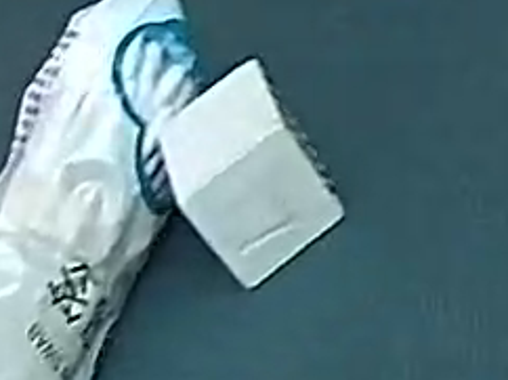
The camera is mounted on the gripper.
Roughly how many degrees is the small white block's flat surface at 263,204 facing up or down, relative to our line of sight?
33 degrees down
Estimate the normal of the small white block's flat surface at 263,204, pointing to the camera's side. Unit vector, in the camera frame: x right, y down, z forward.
[0.23, 0.53, -0.82]
